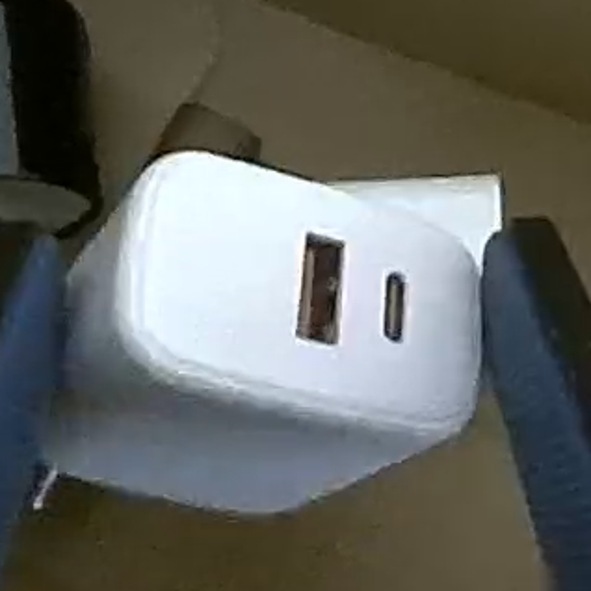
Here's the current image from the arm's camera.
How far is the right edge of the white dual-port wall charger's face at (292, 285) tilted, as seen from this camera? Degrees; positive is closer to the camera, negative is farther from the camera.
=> -15
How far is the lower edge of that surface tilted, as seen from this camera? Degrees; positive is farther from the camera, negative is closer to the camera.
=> -16
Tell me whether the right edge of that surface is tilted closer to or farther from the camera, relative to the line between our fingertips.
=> farther
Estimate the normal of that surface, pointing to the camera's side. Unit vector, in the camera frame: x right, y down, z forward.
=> [0.25, -0.26, -0.93]
